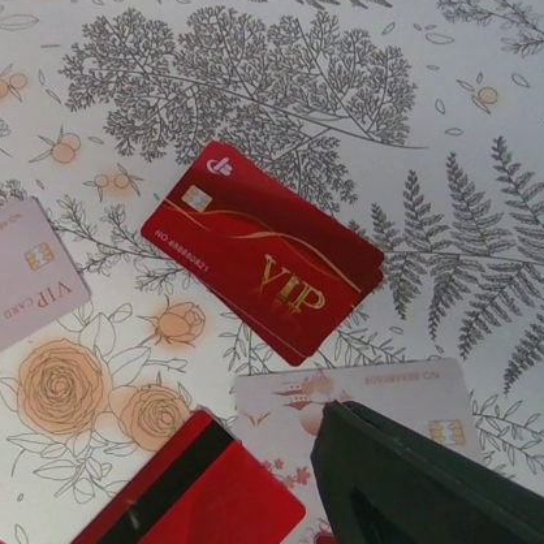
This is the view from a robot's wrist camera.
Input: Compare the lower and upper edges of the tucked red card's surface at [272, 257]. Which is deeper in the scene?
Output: upper
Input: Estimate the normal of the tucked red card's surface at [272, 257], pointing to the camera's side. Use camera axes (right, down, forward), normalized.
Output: x=0.21, y=-0.14, z=-0.97
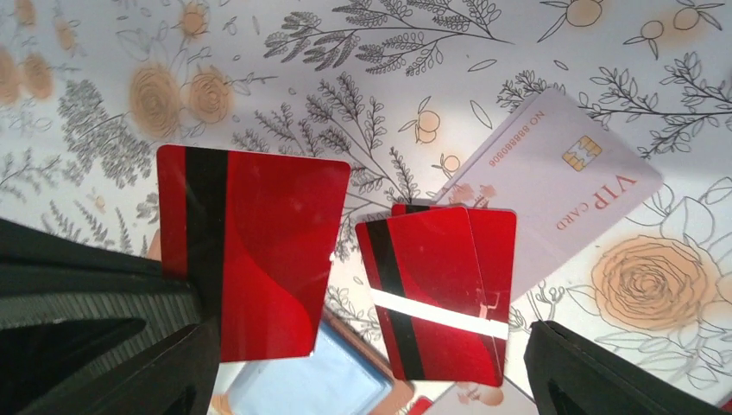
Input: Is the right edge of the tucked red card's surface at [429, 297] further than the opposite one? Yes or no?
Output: no
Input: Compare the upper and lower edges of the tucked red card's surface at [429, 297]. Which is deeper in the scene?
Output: lower
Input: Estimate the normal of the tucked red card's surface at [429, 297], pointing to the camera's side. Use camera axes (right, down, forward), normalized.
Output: x=-0.37, y=0.25, z=-0.90
